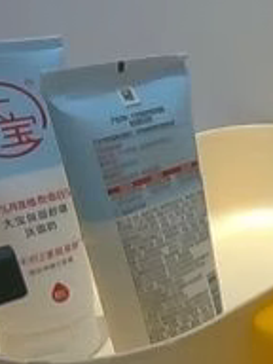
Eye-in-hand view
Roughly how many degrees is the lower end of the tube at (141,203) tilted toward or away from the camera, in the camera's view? 8 degrees away from the camera.
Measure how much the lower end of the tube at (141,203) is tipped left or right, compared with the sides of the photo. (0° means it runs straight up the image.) 11 degrees right.
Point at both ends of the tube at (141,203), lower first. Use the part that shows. (168,342) and (114,57)
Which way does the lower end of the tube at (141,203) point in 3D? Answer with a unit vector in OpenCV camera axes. (0.15, 0.98, 0.10)
